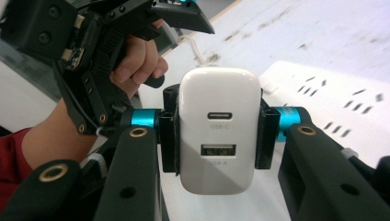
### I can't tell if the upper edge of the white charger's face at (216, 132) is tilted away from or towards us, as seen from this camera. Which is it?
Towards us.

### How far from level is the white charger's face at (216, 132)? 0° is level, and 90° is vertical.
63°.

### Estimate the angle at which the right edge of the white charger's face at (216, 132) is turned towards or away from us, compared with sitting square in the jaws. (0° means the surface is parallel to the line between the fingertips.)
2° towards us.

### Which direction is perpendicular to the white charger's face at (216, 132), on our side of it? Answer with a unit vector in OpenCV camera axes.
(-0.03, 0.20, -0.98)

